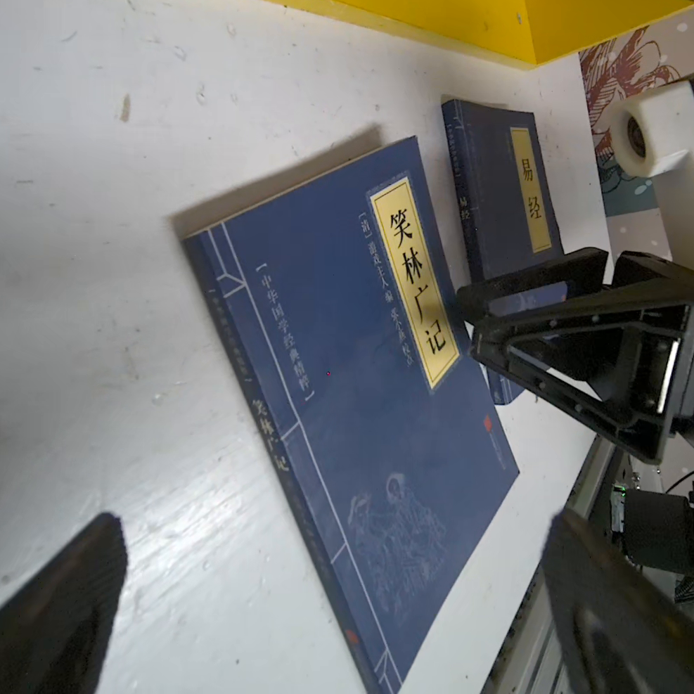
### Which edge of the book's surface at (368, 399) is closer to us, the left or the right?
Left.

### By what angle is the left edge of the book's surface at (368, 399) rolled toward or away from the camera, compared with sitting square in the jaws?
45° toward.

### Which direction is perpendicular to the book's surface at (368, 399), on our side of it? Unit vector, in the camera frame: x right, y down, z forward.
[0.73, 0.02, -0.68]

